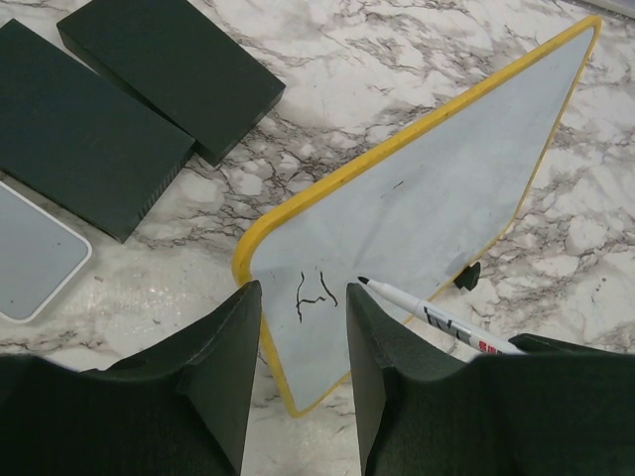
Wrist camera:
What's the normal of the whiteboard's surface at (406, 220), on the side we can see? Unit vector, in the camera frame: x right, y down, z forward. x=0.65, y=0.54, z=-0.53
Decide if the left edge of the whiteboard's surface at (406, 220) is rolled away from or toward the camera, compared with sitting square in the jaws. Toward the camera.
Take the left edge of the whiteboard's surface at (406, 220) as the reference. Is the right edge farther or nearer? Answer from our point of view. Farther.
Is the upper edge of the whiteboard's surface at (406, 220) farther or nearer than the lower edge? Nearer.
